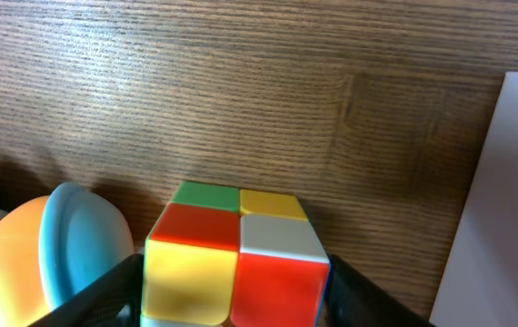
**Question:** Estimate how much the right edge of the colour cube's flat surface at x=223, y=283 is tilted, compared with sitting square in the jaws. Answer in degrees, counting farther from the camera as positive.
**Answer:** 0

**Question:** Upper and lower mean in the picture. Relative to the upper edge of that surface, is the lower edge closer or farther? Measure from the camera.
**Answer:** Farther.

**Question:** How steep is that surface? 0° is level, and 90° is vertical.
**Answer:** 2 degrees.

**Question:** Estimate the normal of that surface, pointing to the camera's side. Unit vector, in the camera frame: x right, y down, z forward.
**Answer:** [0.07, 0.21, -0.97]

